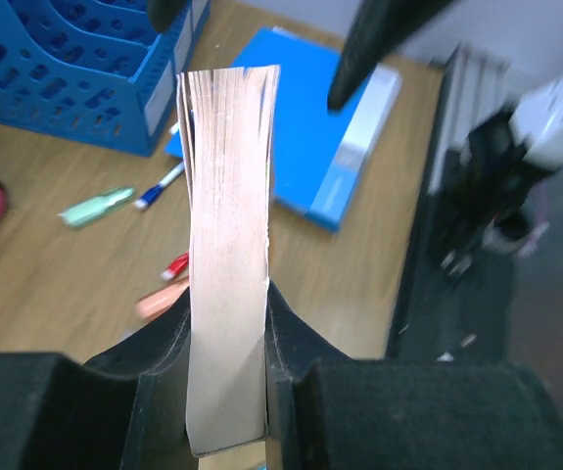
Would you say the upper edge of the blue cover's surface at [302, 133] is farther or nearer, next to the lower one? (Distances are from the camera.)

Farther

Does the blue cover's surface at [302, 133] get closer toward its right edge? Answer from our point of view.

No

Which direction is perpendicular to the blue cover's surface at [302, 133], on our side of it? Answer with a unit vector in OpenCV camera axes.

[0.17, -0.47, -0.87]

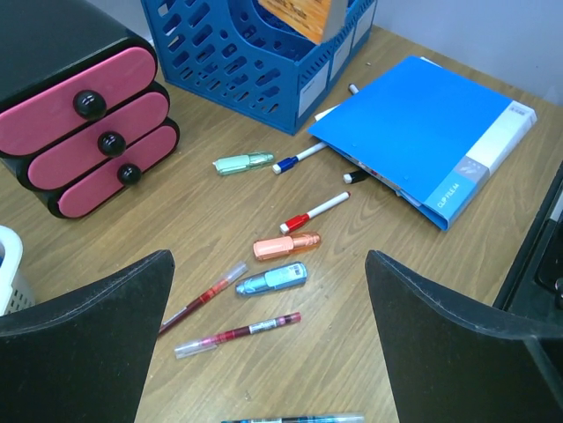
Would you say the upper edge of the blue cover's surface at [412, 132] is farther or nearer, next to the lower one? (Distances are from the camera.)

Farther

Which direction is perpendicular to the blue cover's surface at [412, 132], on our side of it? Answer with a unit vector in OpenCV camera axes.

[0.05, -0.56, -0.83]

